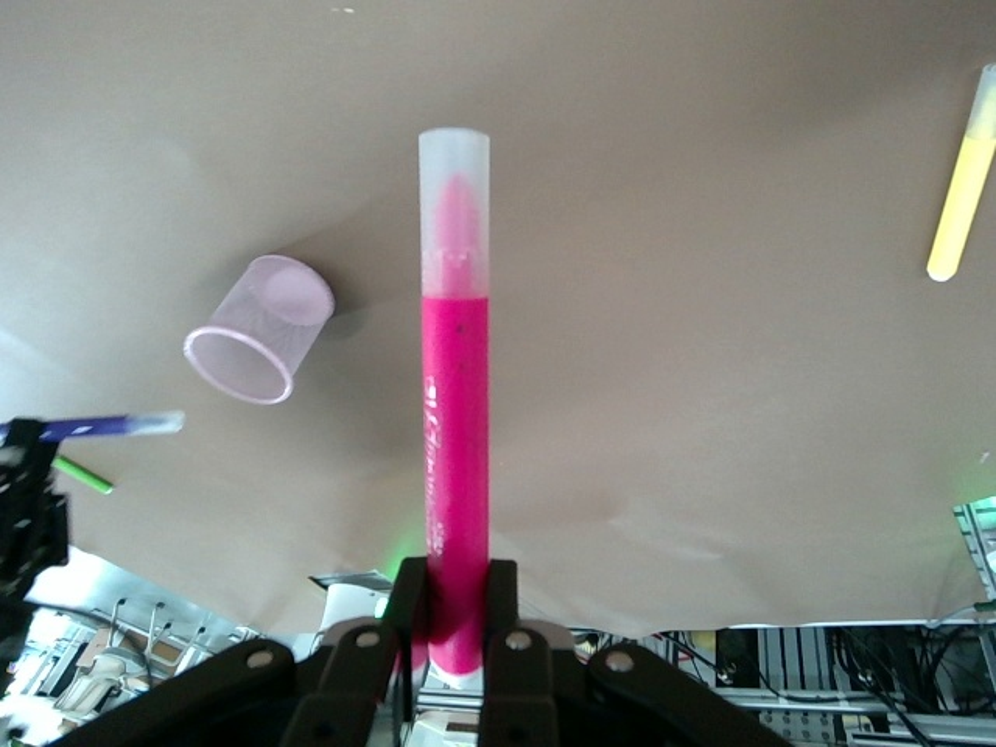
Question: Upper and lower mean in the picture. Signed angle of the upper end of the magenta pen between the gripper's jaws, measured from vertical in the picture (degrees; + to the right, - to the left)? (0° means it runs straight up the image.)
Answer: -1

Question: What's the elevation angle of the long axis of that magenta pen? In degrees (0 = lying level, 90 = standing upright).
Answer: 39 degrees.

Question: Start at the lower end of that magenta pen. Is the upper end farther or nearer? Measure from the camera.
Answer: Nearer.

